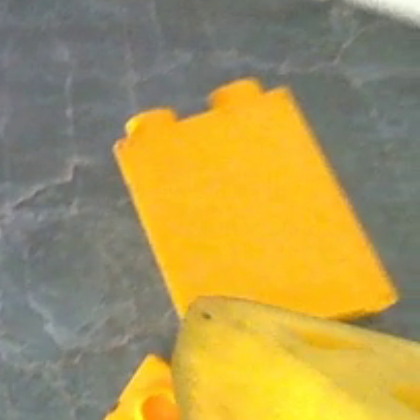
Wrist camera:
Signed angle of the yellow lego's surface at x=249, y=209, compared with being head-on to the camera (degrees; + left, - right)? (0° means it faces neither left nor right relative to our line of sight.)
3
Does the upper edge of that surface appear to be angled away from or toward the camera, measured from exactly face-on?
Away from the camera.
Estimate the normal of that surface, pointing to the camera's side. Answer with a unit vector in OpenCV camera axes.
[-0.08, -0.17, -0.98]
